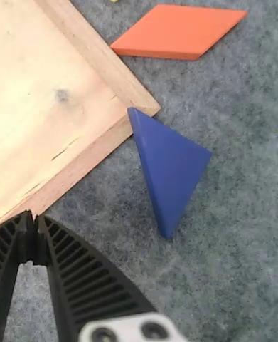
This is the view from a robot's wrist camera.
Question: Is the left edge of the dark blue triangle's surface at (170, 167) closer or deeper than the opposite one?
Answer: Closer

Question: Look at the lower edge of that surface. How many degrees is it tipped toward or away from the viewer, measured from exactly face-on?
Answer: 3 degrees toward

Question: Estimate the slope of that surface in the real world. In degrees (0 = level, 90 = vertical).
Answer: 1 degree

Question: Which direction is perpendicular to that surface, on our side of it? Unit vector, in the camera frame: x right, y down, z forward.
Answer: (0.28, -0.04, -0.96)

